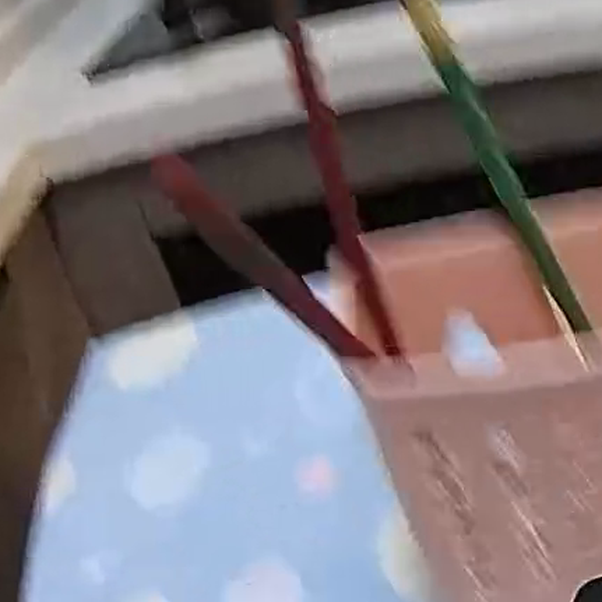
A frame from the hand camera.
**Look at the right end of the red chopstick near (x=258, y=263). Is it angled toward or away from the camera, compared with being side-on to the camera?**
Away

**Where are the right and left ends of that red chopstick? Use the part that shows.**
(x=369, y=363) and (x=154, y=159)

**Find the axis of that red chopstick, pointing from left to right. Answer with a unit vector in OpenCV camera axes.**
[0.59, 0.50, 0.63]

